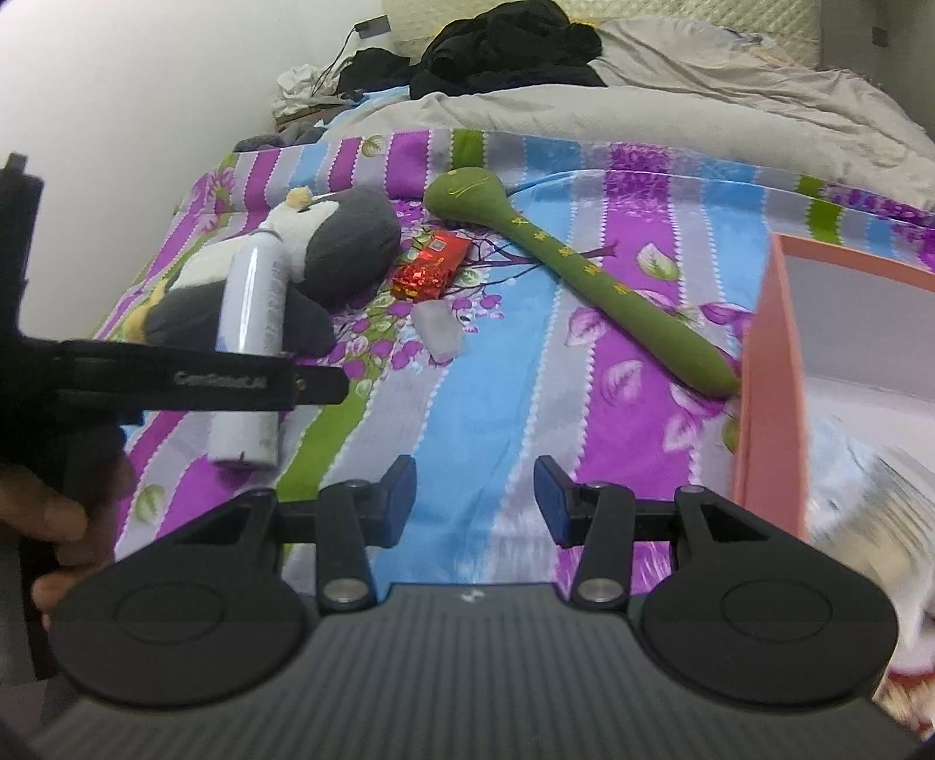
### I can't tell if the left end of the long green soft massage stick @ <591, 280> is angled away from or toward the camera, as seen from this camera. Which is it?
Away from the camera

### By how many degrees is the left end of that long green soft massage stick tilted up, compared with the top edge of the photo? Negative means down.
37

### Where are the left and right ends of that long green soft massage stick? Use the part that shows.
<436, 173> and <734, 400>

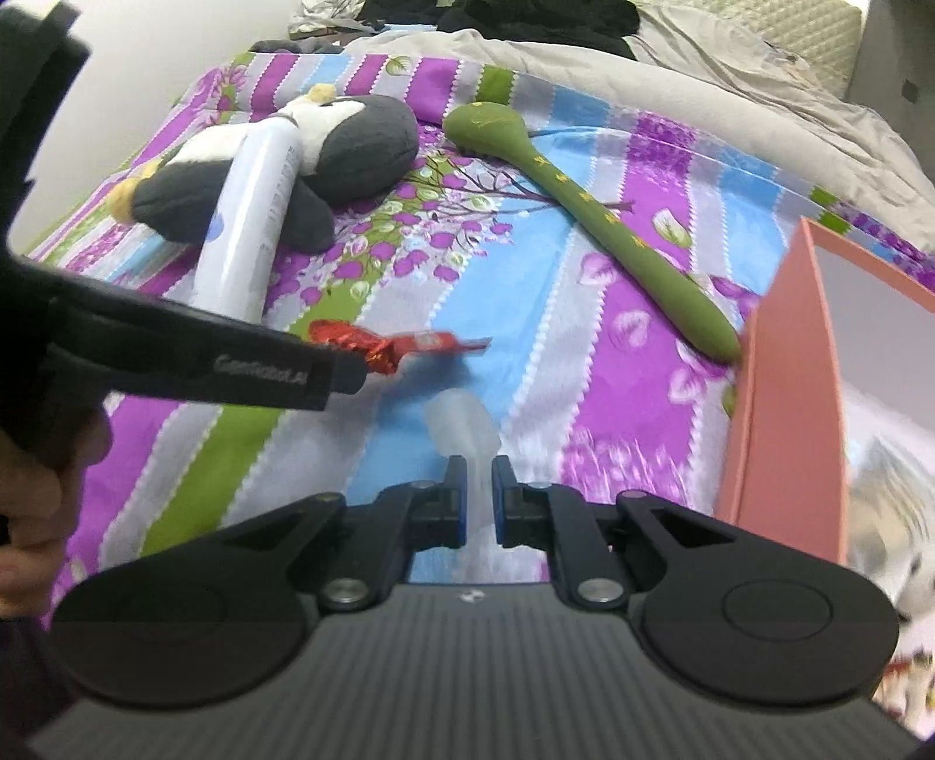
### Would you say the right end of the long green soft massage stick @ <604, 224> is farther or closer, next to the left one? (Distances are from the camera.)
Closer

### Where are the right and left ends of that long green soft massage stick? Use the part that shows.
<733, 365> and <458, 102>

